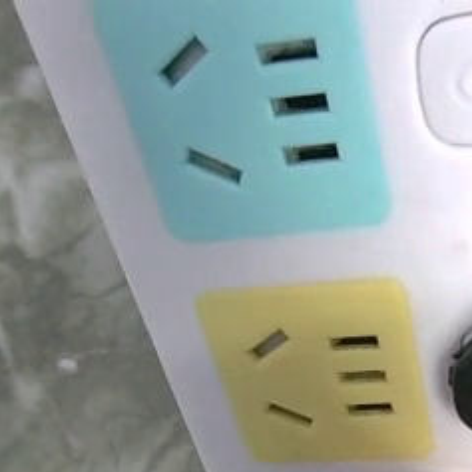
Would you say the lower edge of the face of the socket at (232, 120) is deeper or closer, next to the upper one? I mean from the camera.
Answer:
Deeper
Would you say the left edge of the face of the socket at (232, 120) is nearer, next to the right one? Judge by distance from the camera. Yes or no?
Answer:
No
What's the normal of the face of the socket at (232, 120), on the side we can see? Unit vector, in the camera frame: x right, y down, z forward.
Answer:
(-0.33, 0.39, -0.86)
